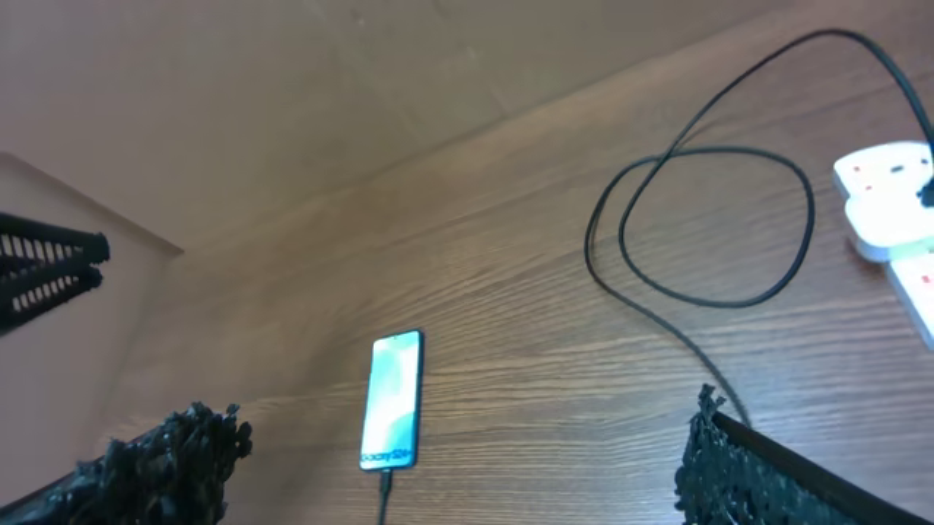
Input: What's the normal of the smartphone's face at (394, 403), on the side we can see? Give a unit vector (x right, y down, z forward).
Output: [-0.51, -0.47, -0.72]
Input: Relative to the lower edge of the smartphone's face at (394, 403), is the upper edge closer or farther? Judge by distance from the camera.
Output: Farther.
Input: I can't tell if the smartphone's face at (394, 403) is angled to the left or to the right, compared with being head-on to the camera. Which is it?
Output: To the left.
